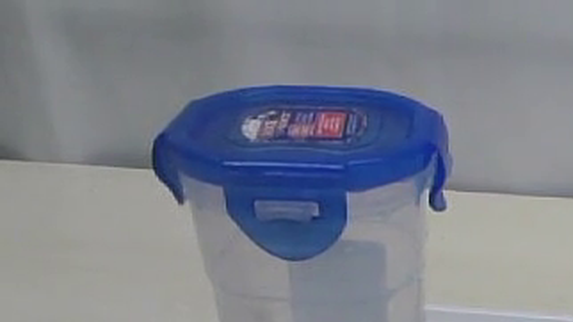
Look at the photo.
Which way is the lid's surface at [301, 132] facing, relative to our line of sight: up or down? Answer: Up
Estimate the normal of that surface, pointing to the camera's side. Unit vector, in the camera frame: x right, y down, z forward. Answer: x=-0.07, y=-0.94, z=-0.34
